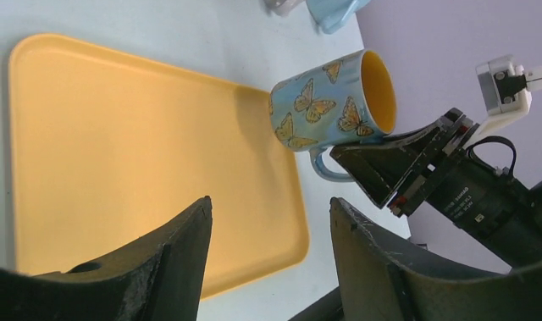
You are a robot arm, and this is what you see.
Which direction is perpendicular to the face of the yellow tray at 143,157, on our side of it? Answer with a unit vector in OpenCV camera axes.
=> x=0.75, y=-0.23, z=-0.61
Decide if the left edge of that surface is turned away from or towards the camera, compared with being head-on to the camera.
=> towards the camera
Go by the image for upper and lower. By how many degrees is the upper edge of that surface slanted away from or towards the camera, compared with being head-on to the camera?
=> 16 deg away from the camera
